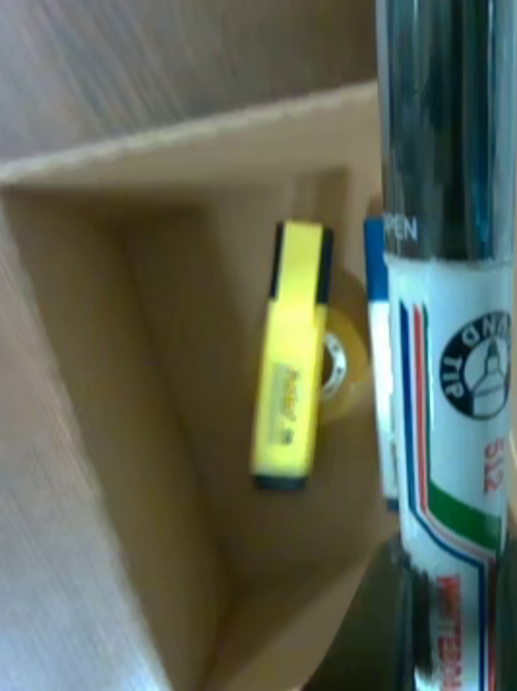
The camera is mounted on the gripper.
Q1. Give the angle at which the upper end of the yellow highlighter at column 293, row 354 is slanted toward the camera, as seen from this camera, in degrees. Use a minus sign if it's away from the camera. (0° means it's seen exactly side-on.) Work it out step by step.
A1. Ends: upper column 307, row 222; lower column 279, row 489
Axis, lower to upper (right, down, forward): (0.10, -0.99, -0.08)
Result: 5

